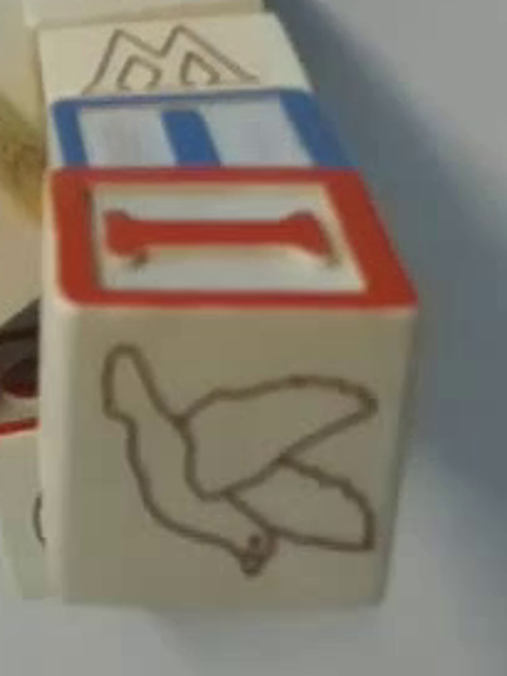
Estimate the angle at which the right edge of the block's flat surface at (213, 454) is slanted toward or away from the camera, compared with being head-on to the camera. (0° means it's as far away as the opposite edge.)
6° away from the camera
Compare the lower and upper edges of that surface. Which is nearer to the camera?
The upper edge
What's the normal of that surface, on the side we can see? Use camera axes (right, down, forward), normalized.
[0.11, 0.50, -0.86]
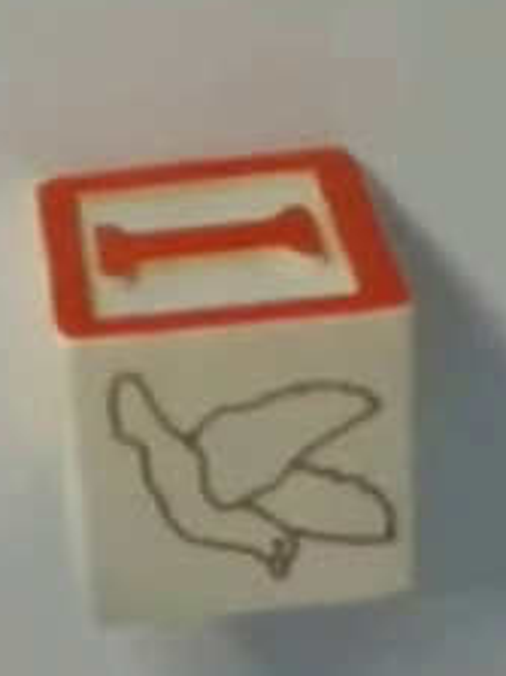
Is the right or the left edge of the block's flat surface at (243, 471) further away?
The right edge
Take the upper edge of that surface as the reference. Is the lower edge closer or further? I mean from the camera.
Further
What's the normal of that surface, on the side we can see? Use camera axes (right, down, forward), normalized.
[0.20, 0.55, -0.81]
